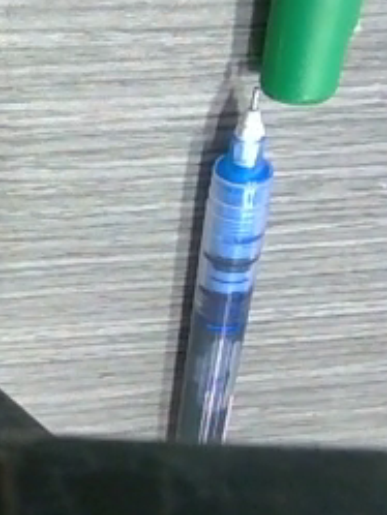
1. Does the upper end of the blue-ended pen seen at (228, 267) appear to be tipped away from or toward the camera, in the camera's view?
Toward the camera
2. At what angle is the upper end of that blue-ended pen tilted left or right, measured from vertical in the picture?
Right by 9 degrees
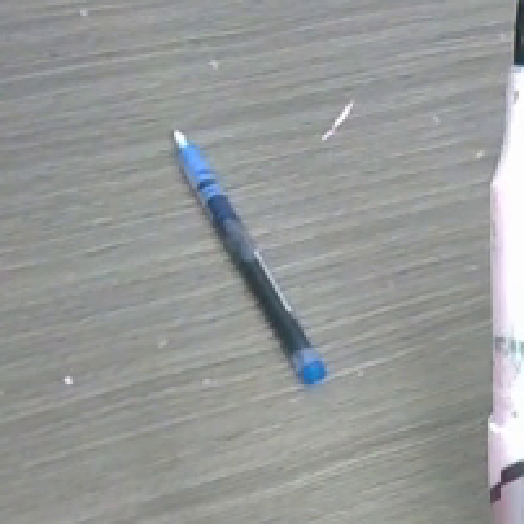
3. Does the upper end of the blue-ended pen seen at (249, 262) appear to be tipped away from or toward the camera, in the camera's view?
Away from the camera
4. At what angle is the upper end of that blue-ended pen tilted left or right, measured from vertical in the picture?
Left by 29 degrees
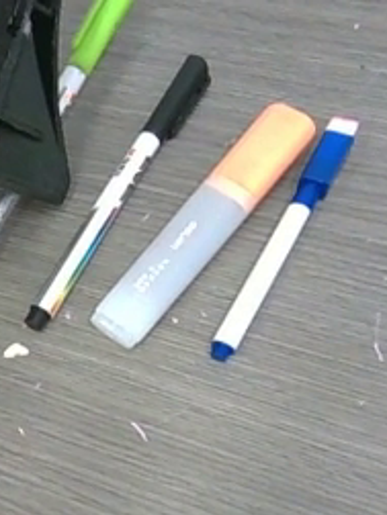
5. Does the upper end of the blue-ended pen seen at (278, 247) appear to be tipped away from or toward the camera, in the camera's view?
Away from the camera
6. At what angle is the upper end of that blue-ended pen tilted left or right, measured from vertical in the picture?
Right by 29 degrees
